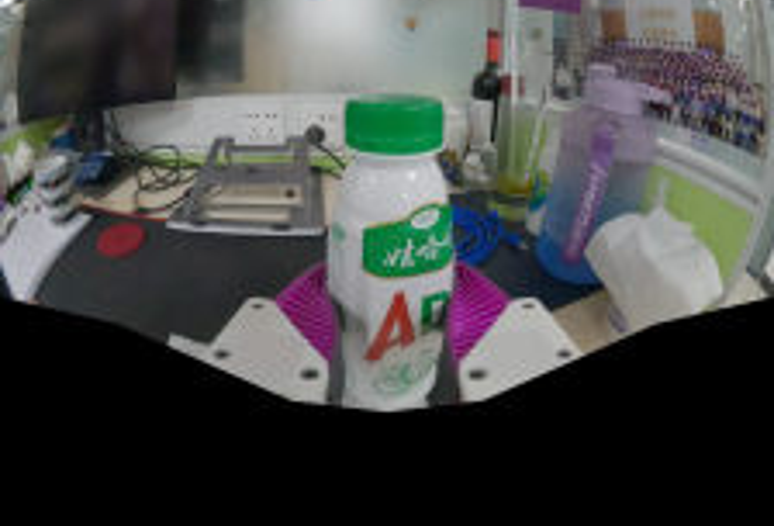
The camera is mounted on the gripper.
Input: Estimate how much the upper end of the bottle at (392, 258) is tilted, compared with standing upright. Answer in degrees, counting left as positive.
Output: 2
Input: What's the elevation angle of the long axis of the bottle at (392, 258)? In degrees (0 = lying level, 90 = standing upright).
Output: 79°.
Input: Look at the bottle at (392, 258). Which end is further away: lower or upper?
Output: The lower end.
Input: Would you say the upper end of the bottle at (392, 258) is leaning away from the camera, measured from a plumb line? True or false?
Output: True.
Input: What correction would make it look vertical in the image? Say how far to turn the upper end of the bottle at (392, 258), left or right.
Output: Turn it left by 1°.
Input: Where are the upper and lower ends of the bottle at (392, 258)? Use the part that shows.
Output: (393, 97) and (390, 410)
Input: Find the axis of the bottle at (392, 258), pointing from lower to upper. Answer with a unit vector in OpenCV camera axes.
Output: (0.00, -0.88, -0.47)
